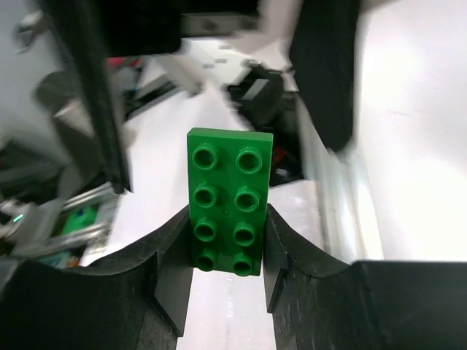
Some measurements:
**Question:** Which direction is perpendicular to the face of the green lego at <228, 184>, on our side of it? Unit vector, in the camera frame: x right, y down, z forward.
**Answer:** x=-0.11, y=0.36, z=-0.93

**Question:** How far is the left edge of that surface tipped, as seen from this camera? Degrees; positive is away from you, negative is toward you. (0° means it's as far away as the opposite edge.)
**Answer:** 8

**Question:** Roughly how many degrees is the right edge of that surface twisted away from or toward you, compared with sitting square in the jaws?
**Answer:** 4 degrees toward

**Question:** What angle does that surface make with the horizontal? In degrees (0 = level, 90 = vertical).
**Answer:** 59 degrees

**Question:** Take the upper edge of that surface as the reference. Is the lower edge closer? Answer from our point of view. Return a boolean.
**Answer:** false

